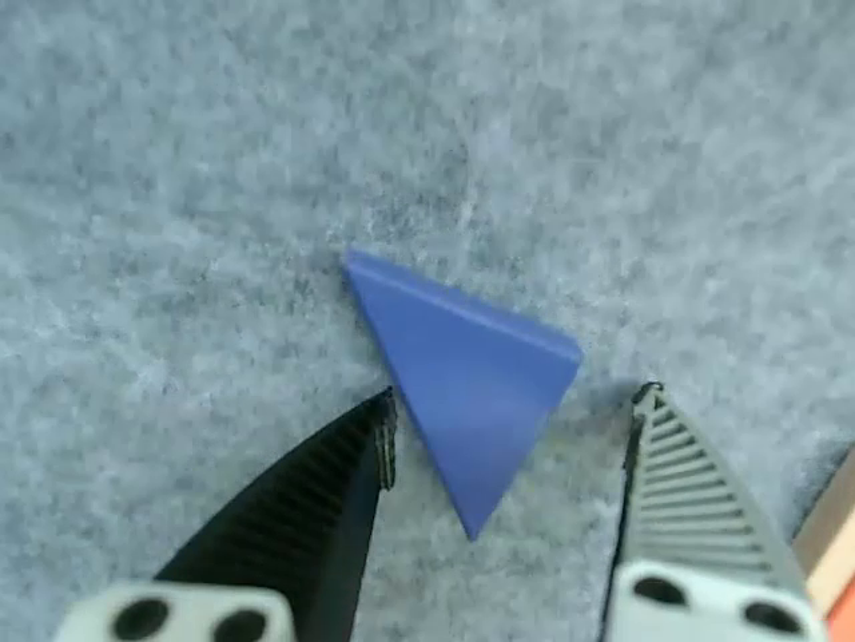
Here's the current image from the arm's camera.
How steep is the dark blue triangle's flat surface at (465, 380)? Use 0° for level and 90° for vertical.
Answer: 4 degrees
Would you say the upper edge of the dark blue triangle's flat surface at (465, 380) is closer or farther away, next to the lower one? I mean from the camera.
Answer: closer
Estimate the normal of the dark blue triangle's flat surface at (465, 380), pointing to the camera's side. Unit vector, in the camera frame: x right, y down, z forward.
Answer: [-0.03, 0.37, -0.93]
